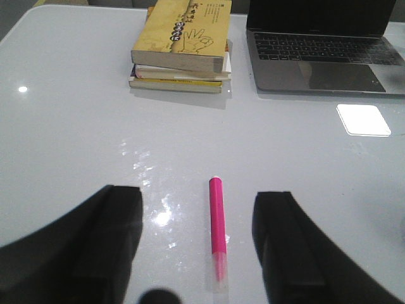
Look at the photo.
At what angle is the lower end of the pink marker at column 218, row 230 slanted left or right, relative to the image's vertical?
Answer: right by 3°
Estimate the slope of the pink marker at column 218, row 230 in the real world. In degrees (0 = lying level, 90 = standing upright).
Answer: 4°
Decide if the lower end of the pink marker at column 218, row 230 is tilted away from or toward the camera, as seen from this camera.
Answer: toward
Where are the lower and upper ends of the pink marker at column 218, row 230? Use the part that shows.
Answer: column 221, row 291 and column 215, row 176
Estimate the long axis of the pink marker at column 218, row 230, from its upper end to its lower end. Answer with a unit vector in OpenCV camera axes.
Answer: x=0.02, y=0.79, z=-0.61
